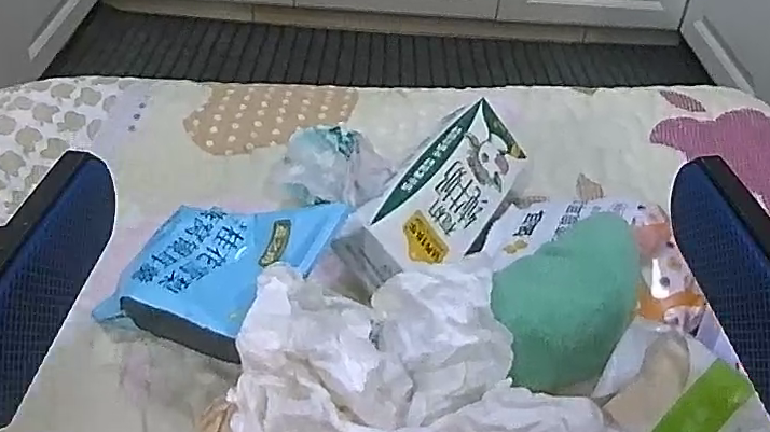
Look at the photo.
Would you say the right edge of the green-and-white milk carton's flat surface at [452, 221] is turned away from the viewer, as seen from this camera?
Yes

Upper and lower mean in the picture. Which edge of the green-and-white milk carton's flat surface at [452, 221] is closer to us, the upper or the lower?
Lower

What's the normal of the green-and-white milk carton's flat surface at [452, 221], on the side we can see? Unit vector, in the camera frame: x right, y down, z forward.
[0.61, -0.22, -0.76]

